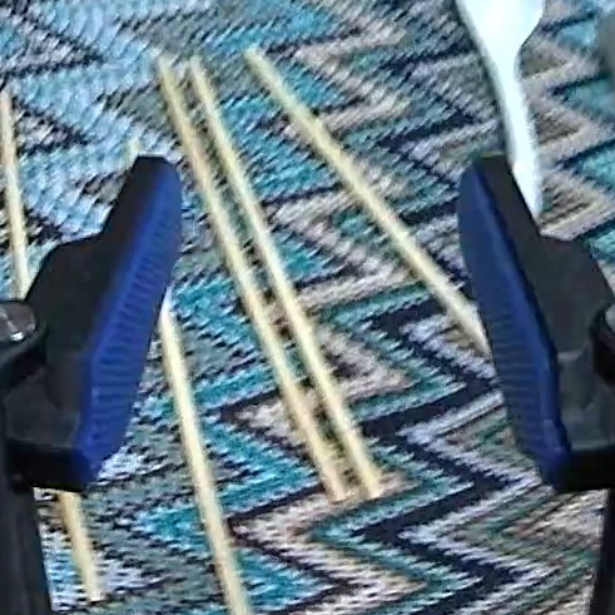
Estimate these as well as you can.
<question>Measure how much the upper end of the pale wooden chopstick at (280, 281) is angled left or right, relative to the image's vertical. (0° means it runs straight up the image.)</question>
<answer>23 degrees left</answer>
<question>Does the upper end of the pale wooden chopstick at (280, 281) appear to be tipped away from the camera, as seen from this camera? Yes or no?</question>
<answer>Yes</answer>
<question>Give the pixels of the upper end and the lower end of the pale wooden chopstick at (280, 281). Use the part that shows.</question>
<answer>(191, 59) and (378, 497)</answer>
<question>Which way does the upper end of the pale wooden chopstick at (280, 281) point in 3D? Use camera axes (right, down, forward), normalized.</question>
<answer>(-0.38, -0.91, 0.15)</answer>
